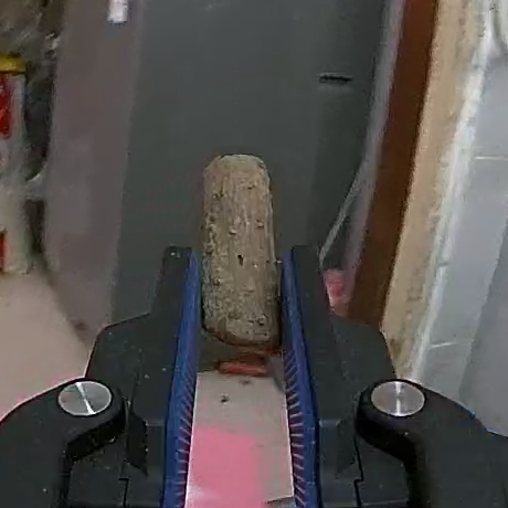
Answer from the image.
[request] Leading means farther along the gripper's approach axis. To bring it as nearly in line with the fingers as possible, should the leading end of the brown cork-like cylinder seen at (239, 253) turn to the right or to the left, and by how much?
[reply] Turn it 1° right.
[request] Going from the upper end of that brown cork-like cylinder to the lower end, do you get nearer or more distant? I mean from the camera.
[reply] Nearer.
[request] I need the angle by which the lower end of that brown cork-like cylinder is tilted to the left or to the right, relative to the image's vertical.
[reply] 2° right.
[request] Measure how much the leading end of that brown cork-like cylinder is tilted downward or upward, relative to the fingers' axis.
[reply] 34° up.
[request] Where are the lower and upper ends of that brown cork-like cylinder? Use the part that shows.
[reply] (242, 352) and (236, 154)
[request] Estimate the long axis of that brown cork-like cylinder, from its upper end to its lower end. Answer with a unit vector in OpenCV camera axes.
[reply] [0.04, 0.89, -0.46]
